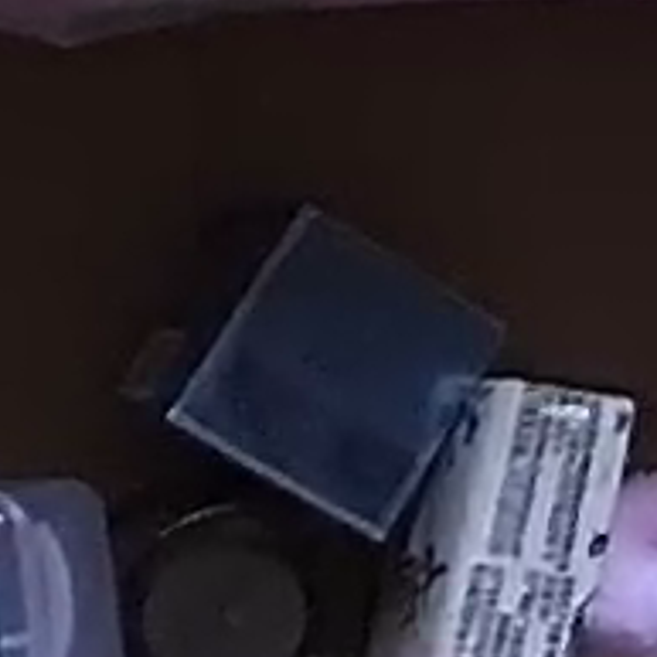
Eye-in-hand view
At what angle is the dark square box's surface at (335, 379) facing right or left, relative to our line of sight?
Right by 17°
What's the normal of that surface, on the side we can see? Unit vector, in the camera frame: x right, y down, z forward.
x=0.30, y=-0.02, z=-0.96
